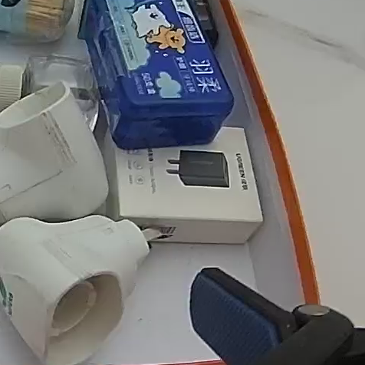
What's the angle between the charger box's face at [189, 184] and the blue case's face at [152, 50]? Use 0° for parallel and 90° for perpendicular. 3°
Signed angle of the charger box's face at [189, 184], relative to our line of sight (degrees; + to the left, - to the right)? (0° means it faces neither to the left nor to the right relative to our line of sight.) -22
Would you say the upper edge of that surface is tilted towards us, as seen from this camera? No
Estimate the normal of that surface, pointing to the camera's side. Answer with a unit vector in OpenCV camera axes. (0.32, -0.49, -0.81)
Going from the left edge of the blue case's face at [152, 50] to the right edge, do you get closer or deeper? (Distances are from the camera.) Deeper
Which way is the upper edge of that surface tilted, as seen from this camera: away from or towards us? Away from us
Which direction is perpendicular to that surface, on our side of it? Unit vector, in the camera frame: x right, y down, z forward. (0.30, -0.53, -0.80)
